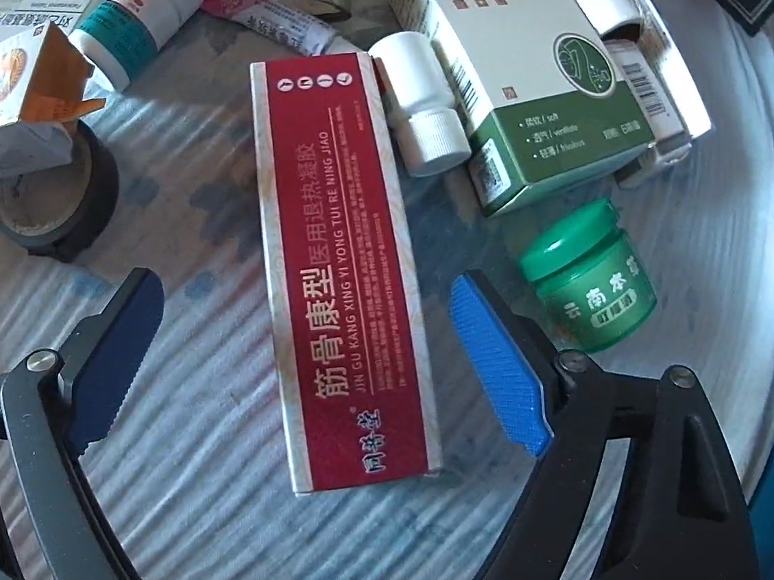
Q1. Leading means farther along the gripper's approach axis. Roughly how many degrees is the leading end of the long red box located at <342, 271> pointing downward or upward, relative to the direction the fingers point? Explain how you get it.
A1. Ends: upper <312, 53>; lower <368, 486>
Axis, lower to upper (right, down, forward): [-0.15, -0.98, 0.08]
Fingers: [-0.18, -0.54, 0.82]
Result: Upward by 51 deg.

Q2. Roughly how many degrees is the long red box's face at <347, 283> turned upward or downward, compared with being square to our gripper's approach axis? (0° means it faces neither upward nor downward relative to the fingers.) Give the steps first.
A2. Normal (right, down, forward): [0.17, -0.11, -0.98]
Fingers: [-0.18, -0.54, 0.82]
Result: Upward by 39 deg.

